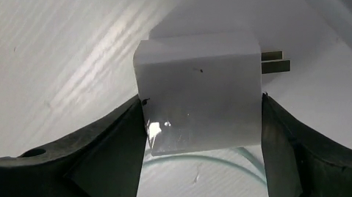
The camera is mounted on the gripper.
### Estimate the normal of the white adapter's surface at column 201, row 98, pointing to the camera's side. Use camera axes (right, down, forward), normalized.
(-0.09, 0.49, -0.87)

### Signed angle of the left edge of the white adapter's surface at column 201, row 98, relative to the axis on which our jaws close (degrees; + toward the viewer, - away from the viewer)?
2

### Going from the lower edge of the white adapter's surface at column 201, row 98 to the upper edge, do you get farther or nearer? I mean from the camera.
nearer

